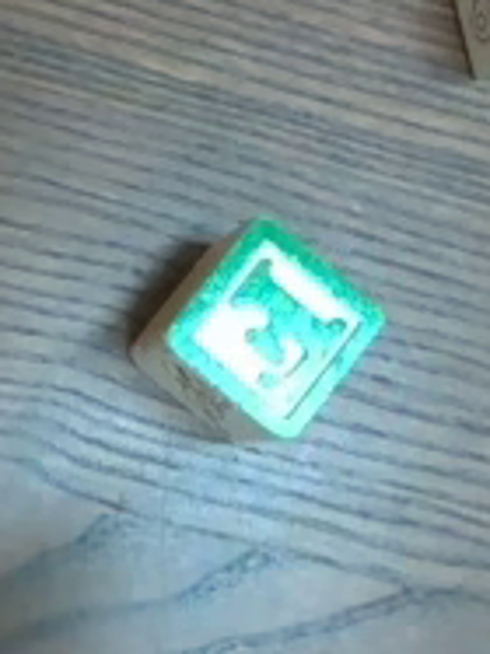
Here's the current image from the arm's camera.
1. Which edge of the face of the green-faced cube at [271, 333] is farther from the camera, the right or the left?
right
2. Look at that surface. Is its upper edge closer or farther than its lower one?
farther
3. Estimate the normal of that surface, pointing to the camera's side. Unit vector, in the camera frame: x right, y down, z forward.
[0.26, -0.16, -0.95]
